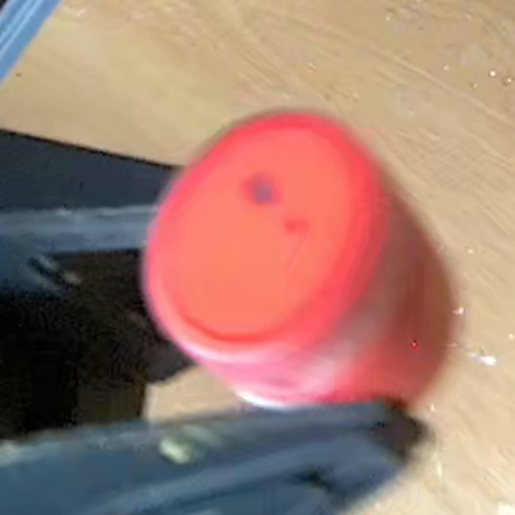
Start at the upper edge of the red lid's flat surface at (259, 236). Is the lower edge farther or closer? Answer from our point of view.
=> Closer
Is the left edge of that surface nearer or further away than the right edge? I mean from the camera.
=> Further away
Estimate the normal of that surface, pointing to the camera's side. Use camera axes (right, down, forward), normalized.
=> (-0.42, -0.33, -0.84)
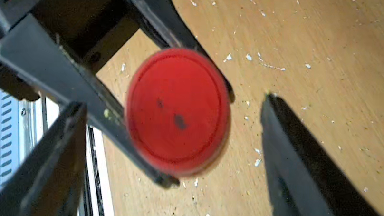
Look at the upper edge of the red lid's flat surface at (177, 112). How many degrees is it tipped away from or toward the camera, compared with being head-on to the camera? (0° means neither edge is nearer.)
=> Toward by 3 deg
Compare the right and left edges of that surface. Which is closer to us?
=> Right
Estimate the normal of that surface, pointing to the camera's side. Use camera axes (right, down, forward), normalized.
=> (-0.13, 0.04, -0.99)
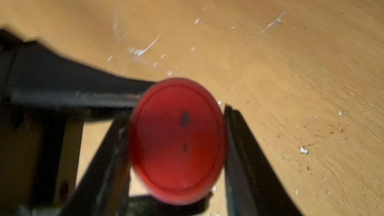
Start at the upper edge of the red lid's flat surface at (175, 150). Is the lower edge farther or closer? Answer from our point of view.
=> Farther
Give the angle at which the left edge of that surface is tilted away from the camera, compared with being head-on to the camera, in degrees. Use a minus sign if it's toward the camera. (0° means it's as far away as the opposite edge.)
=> 3
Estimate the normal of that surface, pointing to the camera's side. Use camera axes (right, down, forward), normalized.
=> (0.00, 0.12, -0.99)
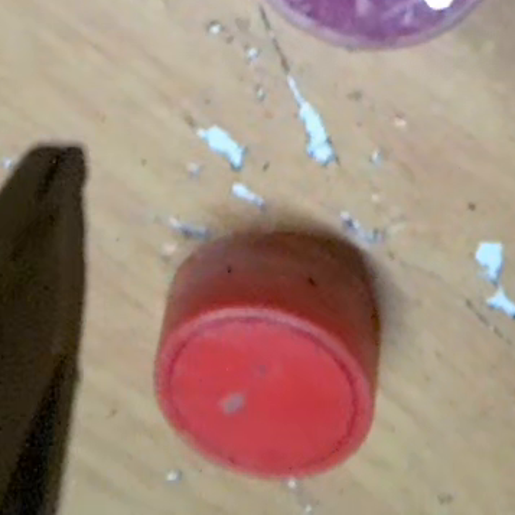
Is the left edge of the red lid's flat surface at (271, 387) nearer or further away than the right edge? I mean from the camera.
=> Further away
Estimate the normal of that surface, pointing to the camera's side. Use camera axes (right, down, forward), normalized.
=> (-0.13, 0.72, -0.68)
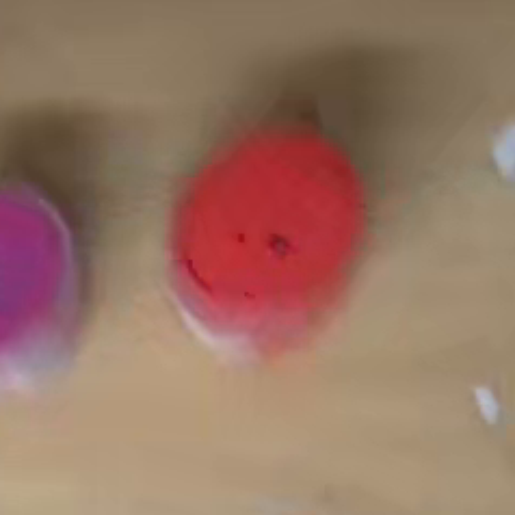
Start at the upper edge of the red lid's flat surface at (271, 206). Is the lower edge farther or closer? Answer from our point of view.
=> Closer
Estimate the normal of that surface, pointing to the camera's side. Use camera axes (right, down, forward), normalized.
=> (-0.04, -0.22, -0.97)
